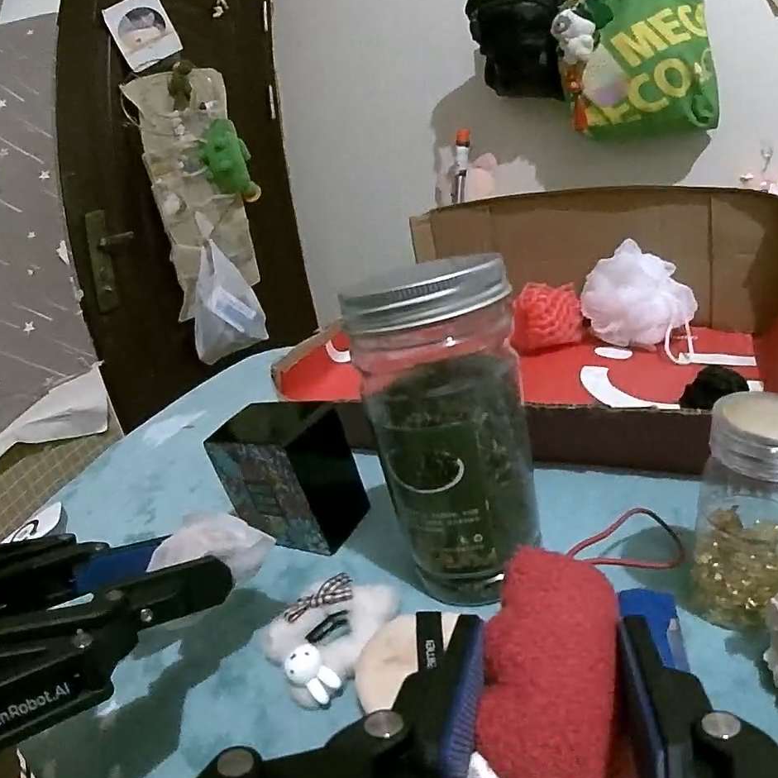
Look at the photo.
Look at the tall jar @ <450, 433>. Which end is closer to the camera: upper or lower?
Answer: upper
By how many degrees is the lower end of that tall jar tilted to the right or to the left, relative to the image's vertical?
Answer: right by 11 degrees
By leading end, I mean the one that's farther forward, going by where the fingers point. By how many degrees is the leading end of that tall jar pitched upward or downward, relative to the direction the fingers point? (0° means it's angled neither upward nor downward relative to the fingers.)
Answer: down by 71 degrees
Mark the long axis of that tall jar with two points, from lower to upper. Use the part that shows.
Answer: <488, 602> and <419, 264>
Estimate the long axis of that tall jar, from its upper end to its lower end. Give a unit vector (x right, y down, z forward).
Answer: (0.23, 0.92, 0.31)
